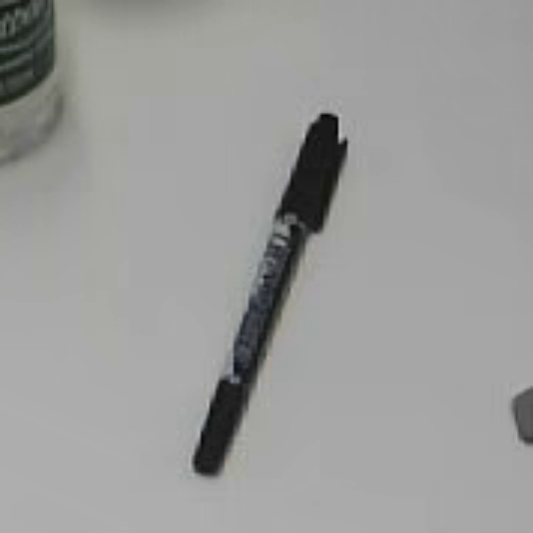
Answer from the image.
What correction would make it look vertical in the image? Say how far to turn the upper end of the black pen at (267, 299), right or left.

turn it 21° left

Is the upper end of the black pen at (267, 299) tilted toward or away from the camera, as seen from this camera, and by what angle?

40° away

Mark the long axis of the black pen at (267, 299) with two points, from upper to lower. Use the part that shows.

(336, 116) and (201, 474)

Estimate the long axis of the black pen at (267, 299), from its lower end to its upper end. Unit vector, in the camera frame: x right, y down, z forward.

[0.27, -0.71, 0.65]

